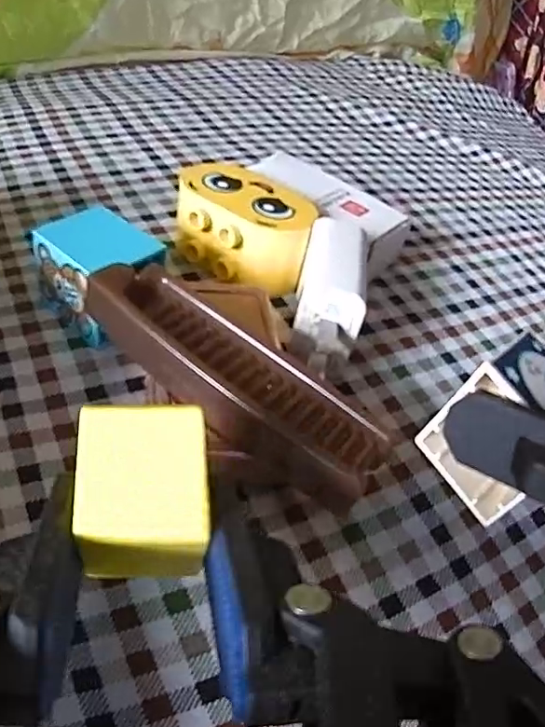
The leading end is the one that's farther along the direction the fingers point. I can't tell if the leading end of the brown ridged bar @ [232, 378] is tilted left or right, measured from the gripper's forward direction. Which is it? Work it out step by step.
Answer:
Ends: left [94, 271]; right [368, 486]
Axis, right to left (right, down, forward): (-0.77, -0.57, 0.29)
Fingers: (-0.23, -0.29, 0.93)
Result: left
